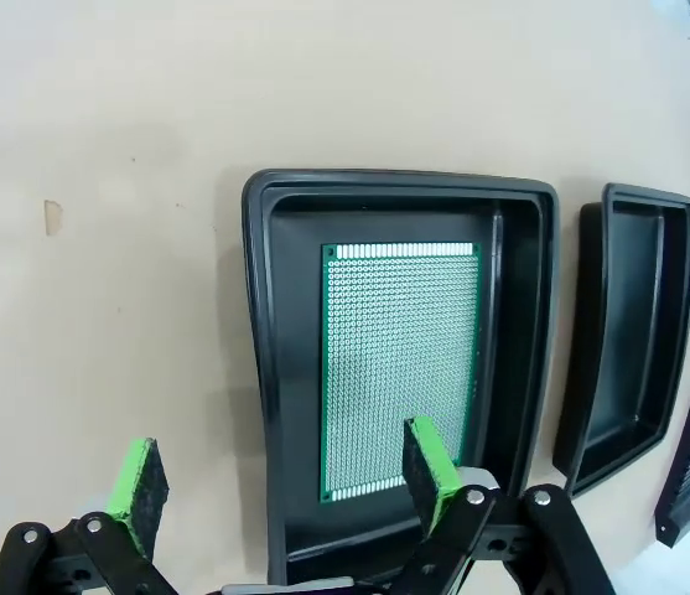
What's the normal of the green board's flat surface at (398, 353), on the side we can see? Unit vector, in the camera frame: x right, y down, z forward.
x=0.40, y=0.15, z=-0.90
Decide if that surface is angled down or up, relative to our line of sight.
down
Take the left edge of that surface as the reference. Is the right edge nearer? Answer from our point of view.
nope
